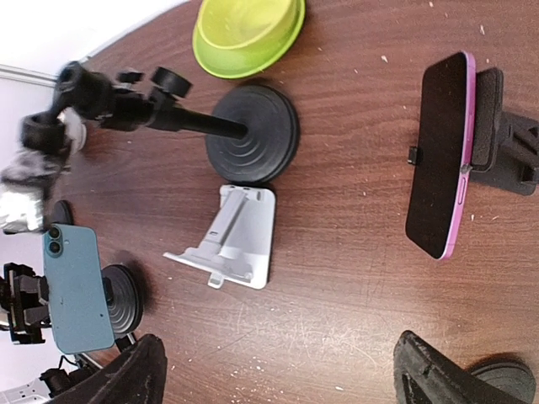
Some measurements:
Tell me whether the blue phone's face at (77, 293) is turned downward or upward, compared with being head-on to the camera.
Up
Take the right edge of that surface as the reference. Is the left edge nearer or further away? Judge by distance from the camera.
Nearer
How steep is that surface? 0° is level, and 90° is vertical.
87°
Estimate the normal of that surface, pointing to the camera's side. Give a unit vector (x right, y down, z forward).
(0.76, -0.48, -0.45)
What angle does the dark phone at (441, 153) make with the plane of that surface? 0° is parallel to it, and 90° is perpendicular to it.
39°
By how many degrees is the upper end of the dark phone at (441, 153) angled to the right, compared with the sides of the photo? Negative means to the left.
7
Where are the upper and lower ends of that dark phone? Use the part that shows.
(447, 50) and (422, 255)
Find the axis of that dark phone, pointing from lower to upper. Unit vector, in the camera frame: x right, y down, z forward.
(0.09, -0.97, -0.22)
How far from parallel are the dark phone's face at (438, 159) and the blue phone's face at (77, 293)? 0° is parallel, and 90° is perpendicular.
44°
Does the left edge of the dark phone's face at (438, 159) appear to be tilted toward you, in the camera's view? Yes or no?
No
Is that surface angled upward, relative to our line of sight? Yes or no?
Yes
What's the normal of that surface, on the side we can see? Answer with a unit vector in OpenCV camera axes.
(-0.99, -0.10, 0.04)
